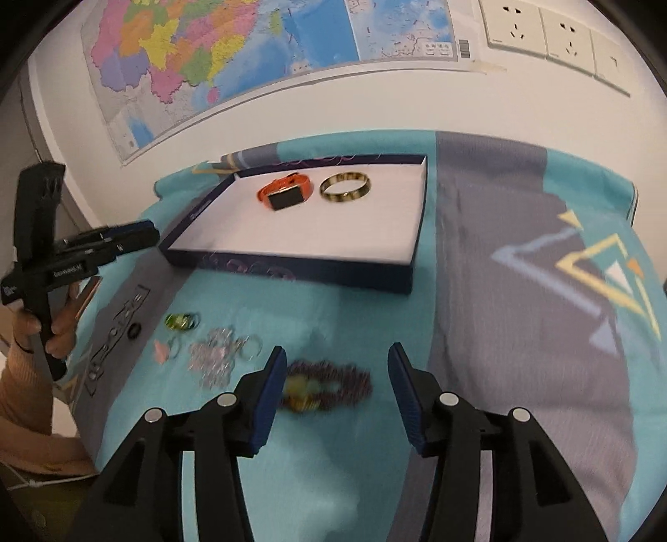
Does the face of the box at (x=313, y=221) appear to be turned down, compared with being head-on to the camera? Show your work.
Normal (right, down, forward): [-0.22, -0.66, -0.72]
Result: No.

